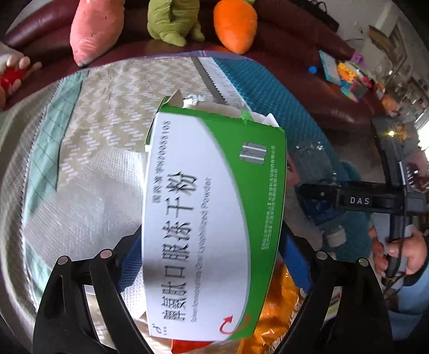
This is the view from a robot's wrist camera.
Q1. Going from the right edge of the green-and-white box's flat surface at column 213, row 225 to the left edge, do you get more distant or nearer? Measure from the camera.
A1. nearer

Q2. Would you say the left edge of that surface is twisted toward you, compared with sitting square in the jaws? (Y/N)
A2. Y

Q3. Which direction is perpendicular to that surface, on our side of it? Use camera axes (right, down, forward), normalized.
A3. [0.18, -0.06, -0.98]

